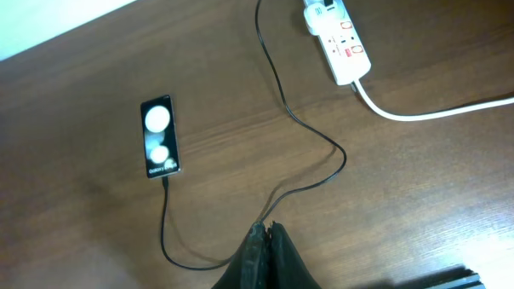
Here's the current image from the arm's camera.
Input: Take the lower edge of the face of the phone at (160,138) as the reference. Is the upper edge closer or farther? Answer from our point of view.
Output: Farther
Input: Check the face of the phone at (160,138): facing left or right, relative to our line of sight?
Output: Left
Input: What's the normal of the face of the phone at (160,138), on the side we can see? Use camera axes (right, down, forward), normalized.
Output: [-0.25, -0.20, -0.95]
